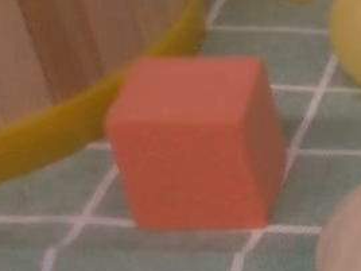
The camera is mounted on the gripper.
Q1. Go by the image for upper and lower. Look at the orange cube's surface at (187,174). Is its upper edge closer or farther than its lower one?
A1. Closer.

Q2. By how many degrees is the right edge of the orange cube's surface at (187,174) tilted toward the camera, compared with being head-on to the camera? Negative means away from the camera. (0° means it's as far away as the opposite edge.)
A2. 15

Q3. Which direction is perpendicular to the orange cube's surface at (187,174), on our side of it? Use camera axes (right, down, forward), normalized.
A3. x=-0.22, y=0.52, z=-0.82

